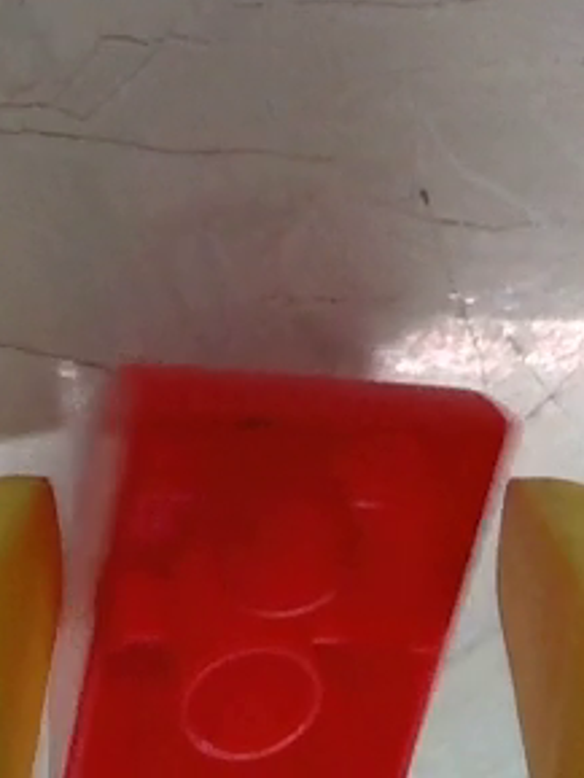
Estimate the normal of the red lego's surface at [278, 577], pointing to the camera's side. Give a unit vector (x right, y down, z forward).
[0.21, 0.43, -0.88]
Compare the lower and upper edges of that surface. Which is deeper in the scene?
The lower edge
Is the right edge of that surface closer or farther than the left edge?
Farther
